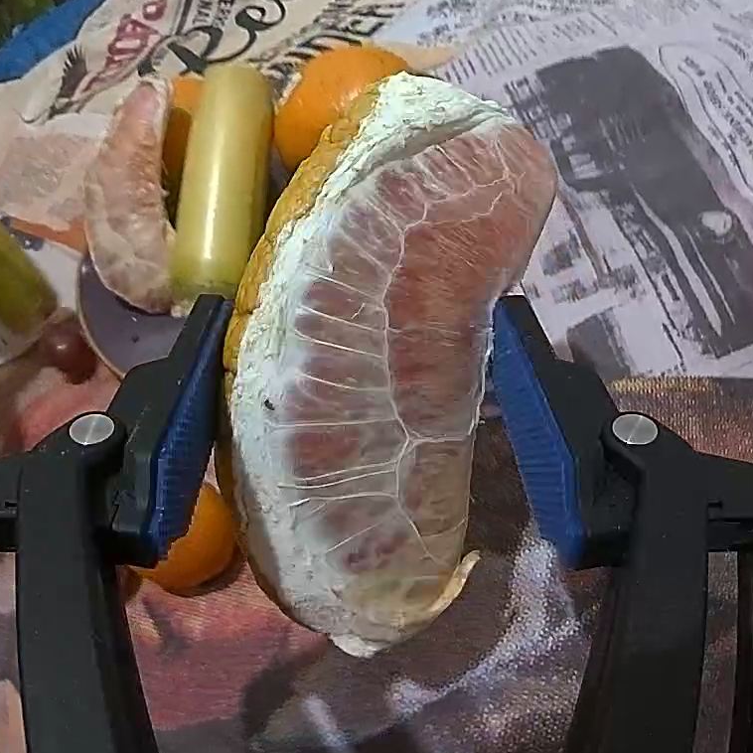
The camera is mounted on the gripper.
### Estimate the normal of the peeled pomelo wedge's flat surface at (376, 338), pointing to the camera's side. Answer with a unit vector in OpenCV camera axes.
(0.41, 0.05, -0.91)

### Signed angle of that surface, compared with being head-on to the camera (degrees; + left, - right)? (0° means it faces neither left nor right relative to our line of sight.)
-24

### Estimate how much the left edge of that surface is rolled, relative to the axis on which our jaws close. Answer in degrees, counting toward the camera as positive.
23

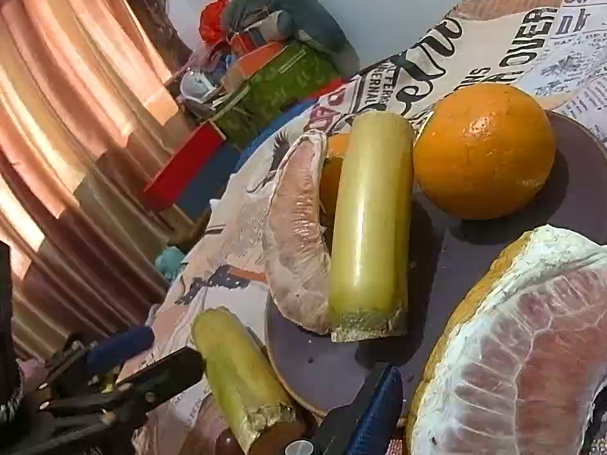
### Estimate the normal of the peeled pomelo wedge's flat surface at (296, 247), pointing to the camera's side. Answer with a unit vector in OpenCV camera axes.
(-0.48, -0.14, -0.87)

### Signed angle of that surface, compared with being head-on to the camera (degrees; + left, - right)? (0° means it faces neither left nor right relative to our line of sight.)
30

